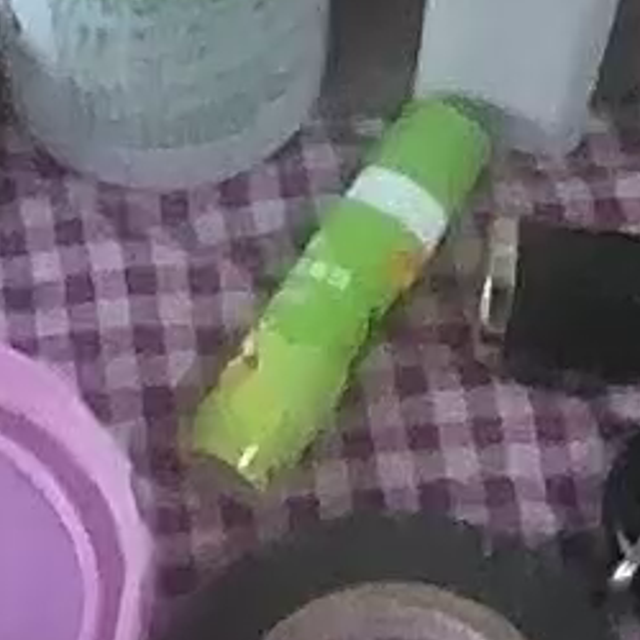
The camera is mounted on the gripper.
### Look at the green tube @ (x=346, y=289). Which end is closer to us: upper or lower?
lower

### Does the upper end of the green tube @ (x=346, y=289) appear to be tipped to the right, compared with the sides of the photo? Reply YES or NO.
YES

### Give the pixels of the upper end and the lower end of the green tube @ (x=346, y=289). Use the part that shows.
(x=472, y=103) and (x=218, y=474)

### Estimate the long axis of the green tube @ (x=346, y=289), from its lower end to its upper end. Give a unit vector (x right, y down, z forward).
(0.53, -0.77, 0.37)

